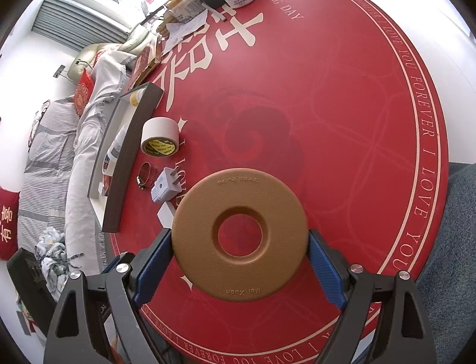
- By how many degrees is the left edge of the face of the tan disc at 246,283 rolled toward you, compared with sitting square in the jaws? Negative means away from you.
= 0
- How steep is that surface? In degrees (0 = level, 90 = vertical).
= 31 degrees
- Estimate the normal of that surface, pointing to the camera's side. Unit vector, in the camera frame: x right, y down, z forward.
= x=-0.01, y=-0.32, z=-0.95
